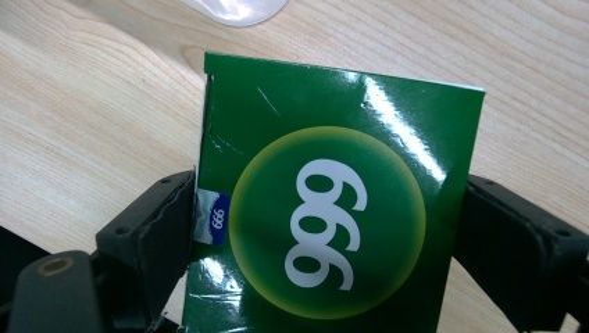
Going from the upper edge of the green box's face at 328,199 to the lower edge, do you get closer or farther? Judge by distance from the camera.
Farther
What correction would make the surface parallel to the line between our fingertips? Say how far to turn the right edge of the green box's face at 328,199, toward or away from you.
Turn it away from me by 3 degrees
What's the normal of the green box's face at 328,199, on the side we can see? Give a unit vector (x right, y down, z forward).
[-0.05, 0.13, -0.99]
